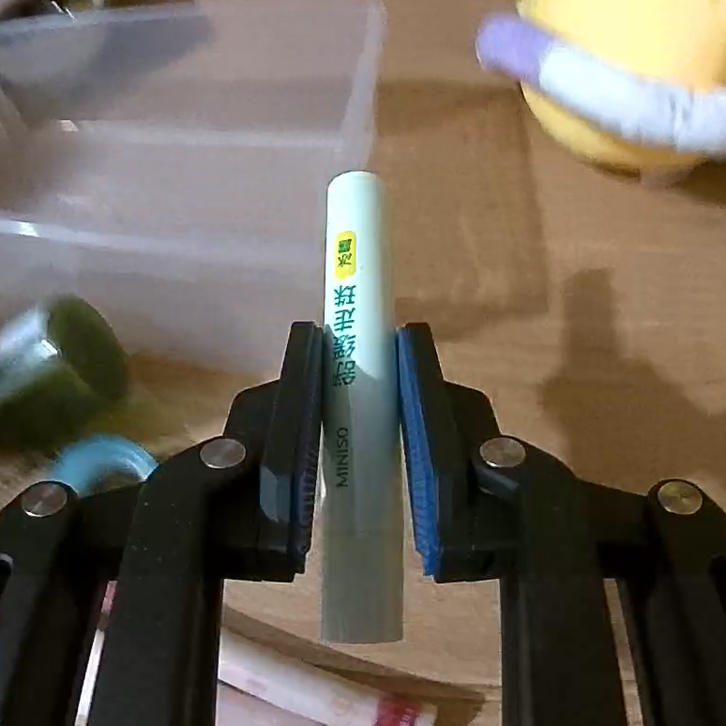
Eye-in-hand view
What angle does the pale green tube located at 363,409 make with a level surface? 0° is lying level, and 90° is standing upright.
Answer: 14°
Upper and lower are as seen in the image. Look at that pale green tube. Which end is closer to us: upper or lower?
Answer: lower
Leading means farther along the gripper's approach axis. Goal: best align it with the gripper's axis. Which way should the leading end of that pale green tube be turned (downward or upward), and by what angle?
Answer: turn it down by 41°
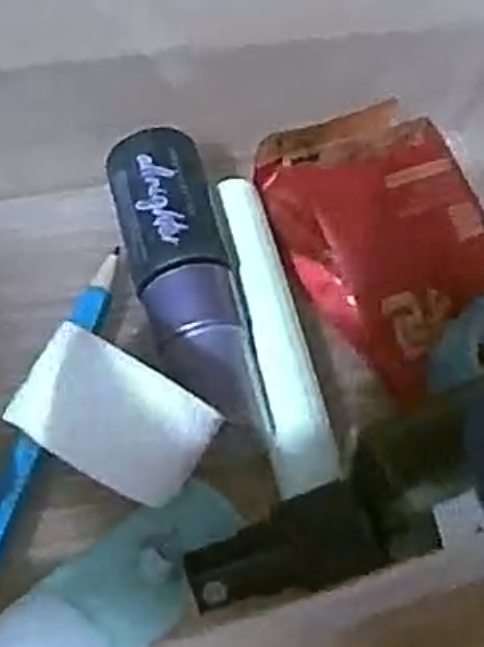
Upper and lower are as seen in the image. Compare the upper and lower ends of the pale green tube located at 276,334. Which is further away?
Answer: upper
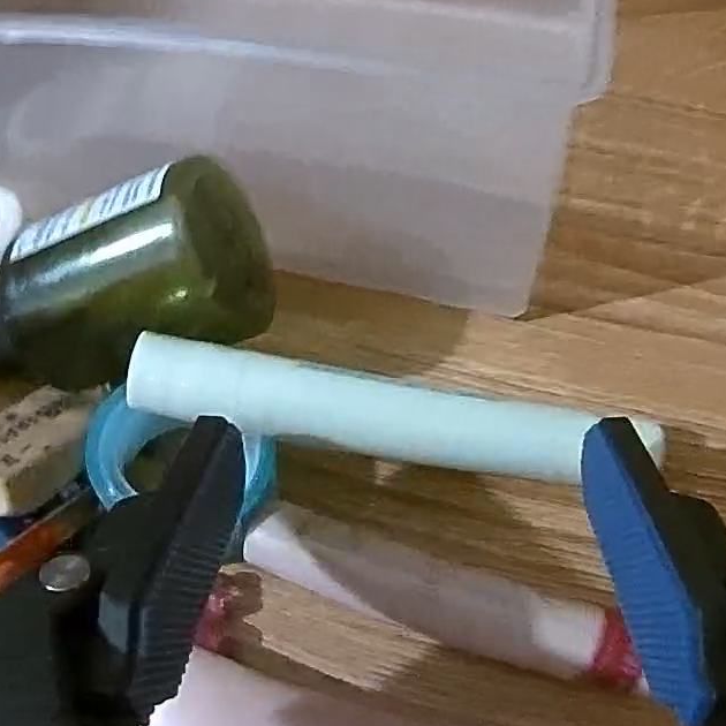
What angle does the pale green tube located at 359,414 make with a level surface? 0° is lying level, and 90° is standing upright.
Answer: 10°
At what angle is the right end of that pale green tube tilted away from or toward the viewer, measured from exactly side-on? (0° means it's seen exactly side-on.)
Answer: 0°
